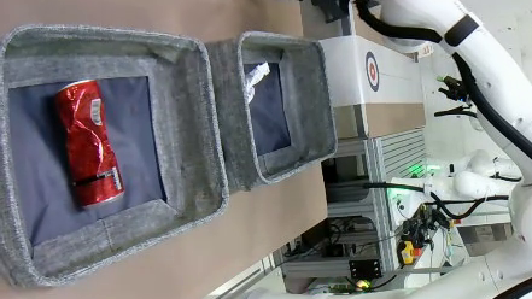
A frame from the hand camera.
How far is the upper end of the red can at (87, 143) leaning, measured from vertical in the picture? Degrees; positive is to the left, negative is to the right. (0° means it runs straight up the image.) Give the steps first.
Ends: upper (76, 82); lower (103, 203)
Result: 13
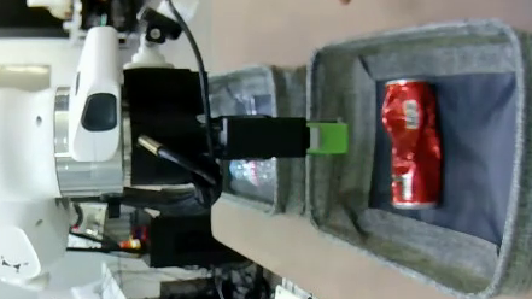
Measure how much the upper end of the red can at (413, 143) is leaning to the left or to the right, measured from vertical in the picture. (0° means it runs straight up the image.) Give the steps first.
Ends: upper (403, 79); lower (419, 208)
Result: 7 degrees left
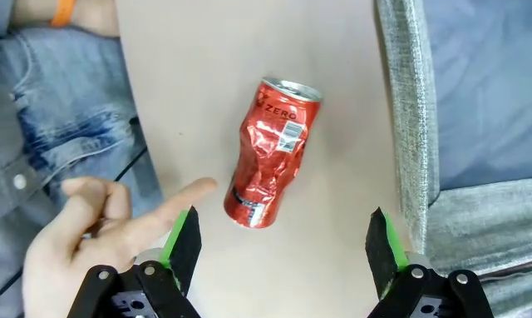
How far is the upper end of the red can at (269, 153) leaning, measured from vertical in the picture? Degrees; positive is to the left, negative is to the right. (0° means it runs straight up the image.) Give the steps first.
Ends: upper (289, 80); lower (248, 227)
Result: -15
